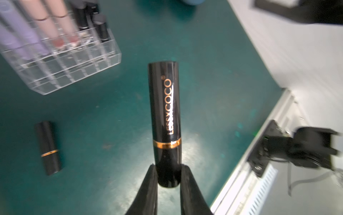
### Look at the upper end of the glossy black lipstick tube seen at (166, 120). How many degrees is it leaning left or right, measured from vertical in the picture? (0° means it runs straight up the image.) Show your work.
Ends: upper (162, 61); lower (170, 187)
Result: 4° left

